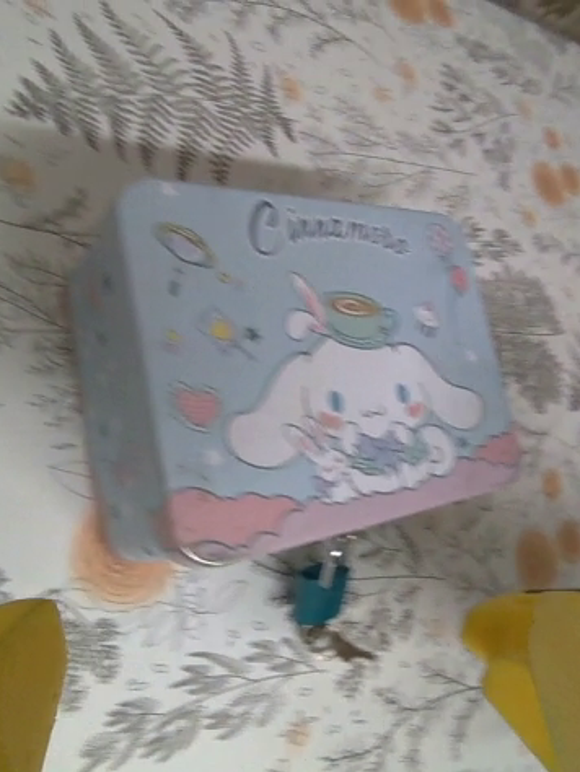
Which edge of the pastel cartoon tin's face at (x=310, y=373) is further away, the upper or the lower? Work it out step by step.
Normal (right, down, forward): [0.56, -0.25, -0.79]
Result: the upper edge
